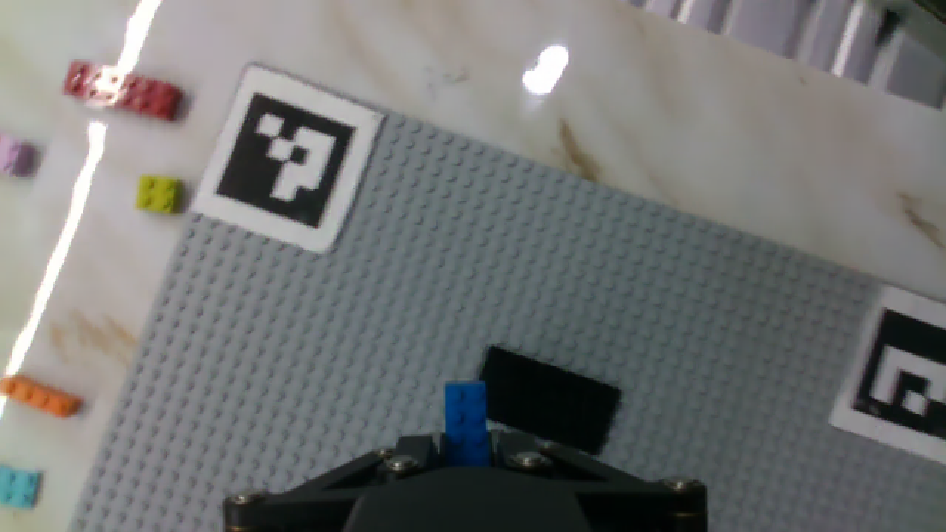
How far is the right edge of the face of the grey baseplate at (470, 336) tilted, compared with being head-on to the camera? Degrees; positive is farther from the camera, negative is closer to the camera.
2
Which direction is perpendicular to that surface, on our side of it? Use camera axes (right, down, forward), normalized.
x=0.03, y=-0.05, z=-1.00
